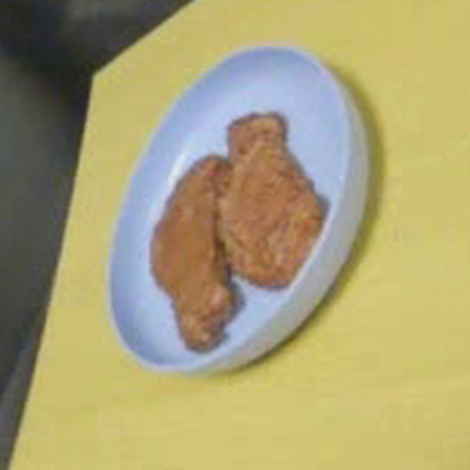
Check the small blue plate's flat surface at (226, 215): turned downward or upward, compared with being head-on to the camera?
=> up
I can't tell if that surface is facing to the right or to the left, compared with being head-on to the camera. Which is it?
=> left
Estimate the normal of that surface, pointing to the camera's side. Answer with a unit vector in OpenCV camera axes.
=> (-0.72, -0.45, -0.52)
